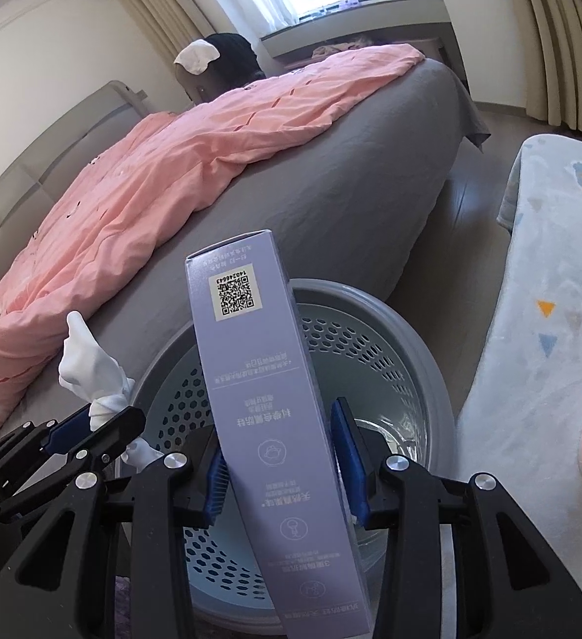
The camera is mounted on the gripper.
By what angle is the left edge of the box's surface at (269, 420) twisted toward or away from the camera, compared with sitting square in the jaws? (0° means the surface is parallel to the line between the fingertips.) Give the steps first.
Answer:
Normal (right, down, forward): [-0.10, -0.25, -0.96]
Line between the fingertips: [1.00, 0.00, 0.02]
Result: away from the camera by 7°
